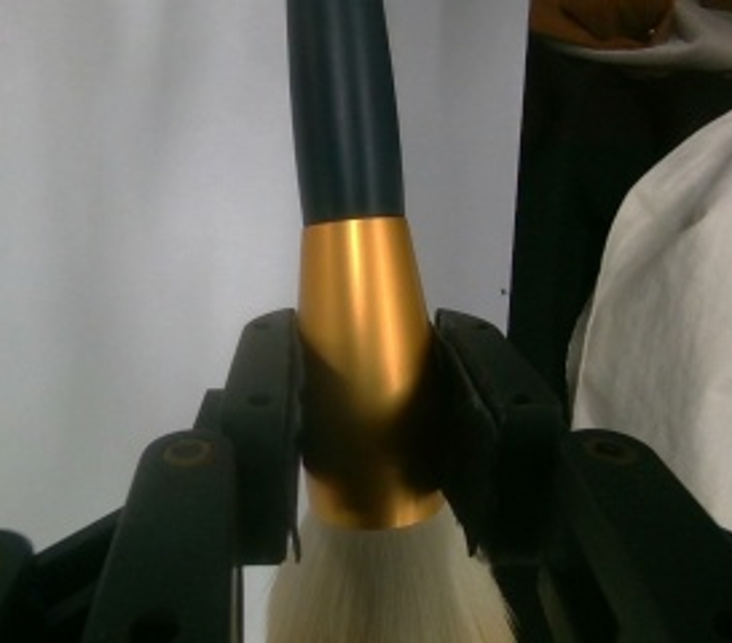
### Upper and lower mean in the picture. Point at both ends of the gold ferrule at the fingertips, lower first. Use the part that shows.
x=372, y=529 and x=351, y=219

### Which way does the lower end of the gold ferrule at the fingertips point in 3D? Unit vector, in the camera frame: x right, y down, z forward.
(0.07, 1.00, 0.01)

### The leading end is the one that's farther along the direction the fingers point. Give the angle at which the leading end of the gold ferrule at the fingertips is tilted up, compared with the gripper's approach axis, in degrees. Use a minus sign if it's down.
73

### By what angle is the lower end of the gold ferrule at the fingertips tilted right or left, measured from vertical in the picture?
Right by 4°

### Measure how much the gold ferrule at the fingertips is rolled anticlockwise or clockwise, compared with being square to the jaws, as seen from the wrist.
Anticlockwise by 4°

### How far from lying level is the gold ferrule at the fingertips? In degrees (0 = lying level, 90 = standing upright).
8°

